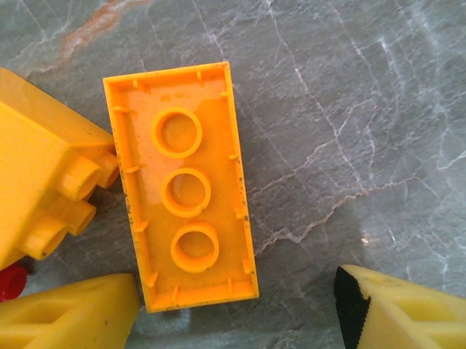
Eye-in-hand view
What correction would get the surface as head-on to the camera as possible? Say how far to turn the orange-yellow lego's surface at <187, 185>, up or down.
turn it 9 deg up
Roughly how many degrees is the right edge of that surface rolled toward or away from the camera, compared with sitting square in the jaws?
4 deg away
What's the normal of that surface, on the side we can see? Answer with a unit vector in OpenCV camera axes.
[0.06, 0.12, -0.99]
